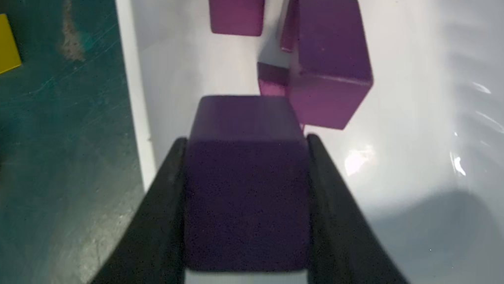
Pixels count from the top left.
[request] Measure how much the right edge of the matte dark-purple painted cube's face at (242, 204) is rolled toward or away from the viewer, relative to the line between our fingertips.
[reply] away by 2 deg
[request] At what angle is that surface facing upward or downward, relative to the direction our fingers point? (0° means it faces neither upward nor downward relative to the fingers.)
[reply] up by 37 deg
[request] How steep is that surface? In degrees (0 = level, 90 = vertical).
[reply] 9 deg
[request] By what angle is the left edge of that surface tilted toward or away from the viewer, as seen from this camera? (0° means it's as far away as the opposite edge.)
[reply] toward by 3 deg
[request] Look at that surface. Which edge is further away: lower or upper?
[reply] lower
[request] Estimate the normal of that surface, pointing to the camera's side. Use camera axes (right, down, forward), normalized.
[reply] (0.08, 0.26, -0.96)
